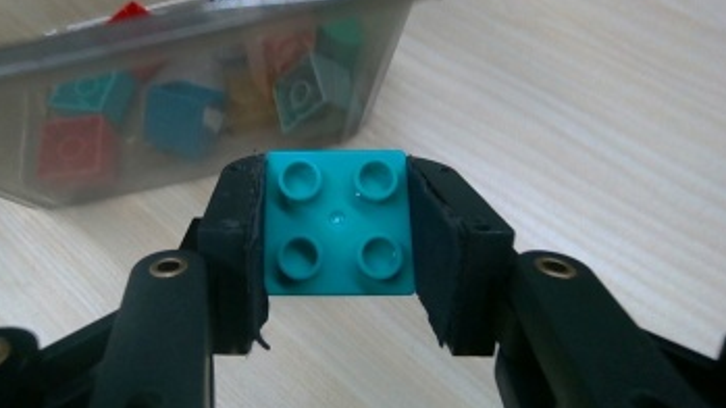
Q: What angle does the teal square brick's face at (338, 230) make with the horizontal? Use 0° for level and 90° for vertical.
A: 13 degrees
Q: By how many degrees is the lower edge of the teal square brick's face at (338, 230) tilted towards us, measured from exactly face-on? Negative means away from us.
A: 5
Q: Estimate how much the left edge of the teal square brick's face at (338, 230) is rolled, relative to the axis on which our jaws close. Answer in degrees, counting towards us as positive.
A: 0
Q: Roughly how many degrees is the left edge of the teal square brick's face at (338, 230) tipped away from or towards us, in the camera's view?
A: 5 degrees towards
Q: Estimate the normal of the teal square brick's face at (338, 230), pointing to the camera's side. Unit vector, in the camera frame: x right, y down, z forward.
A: x=0.15, y=-0.14, z=-0.98
